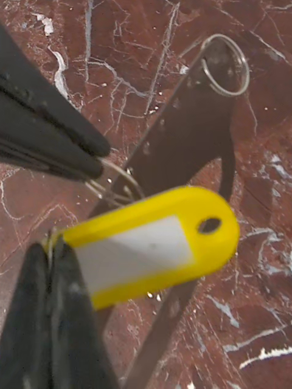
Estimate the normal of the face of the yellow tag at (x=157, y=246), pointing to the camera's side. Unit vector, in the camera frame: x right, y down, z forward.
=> x=0.19, y=0.62, z=-0.76
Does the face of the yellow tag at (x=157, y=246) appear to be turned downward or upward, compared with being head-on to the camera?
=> down
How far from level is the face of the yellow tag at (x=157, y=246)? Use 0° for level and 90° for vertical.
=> 68°
